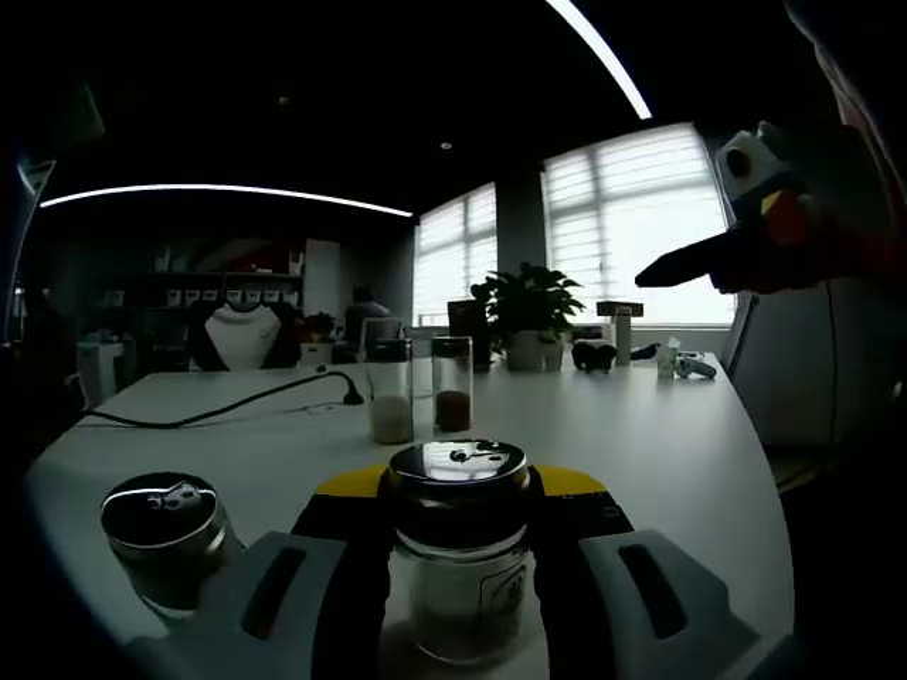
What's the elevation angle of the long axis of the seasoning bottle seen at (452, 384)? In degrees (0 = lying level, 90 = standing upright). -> 90°.
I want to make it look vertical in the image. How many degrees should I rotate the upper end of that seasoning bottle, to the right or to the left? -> Turn it 1° right.
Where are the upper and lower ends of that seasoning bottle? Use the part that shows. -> (452, 337) and (452, 431)
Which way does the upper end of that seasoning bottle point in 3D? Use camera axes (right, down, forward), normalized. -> x=-0.01, y=-1.00, z=-0.04
